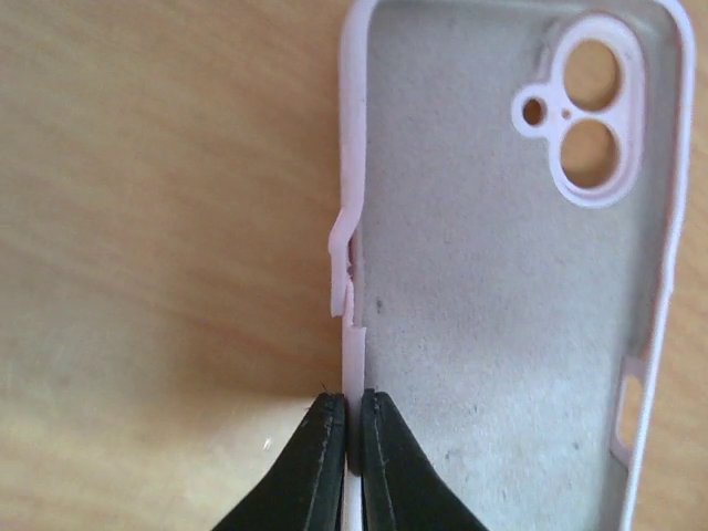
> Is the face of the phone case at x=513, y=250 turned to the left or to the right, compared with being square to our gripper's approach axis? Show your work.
Normal (right, down, forward): x=0.22, y=0.21, z=-0.95
Fingers: x=0.01, y=-0.44, z=0.90
Result: To the right
